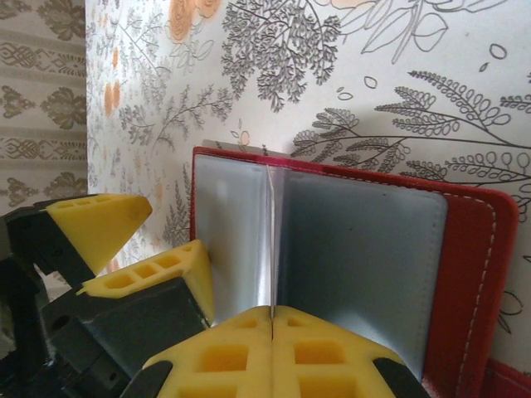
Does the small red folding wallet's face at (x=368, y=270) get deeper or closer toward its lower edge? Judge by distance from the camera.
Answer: Deeper
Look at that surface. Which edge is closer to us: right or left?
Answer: Right
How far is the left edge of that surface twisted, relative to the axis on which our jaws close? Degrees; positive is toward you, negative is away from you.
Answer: -50
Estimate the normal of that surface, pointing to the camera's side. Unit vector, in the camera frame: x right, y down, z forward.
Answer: [-0.77, 0.09, -0.63]
